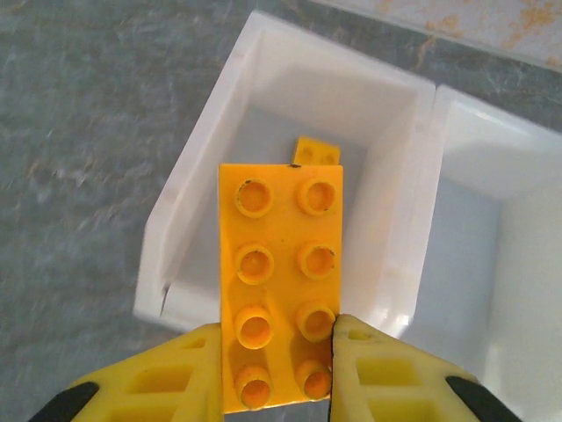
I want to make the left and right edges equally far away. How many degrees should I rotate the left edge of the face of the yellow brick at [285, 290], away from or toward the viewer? turn it away from the viewer by 11 degrees
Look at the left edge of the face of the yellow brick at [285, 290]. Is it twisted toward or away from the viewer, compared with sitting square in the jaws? toward
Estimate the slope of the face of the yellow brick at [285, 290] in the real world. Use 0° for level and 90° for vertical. 18 degrees
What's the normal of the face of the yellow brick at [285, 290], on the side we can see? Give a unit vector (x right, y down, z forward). x=0.17, y=0.01, z=-0.98
